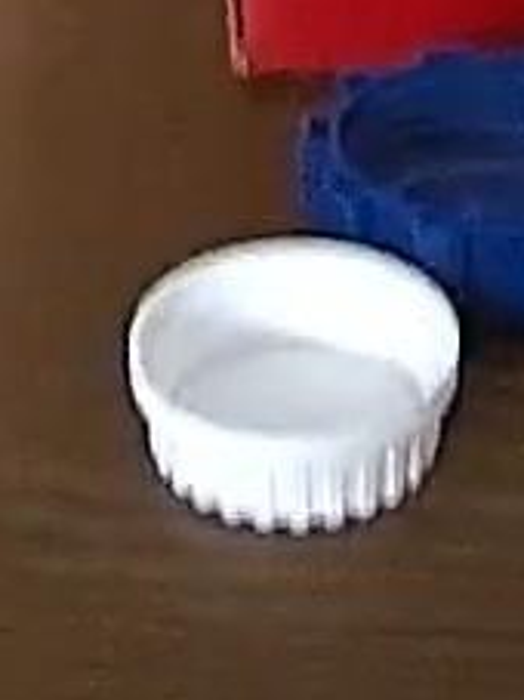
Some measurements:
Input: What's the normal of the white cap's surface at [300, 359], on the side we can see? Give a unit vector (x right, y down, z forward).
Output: x=-0.06, y=-0.70, z=-0.71
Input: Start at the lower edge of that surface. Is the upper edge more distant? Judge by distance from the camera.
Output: Yes.
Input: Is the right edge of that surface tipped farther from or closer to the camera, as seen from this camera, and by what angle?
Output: Closer by 4°.
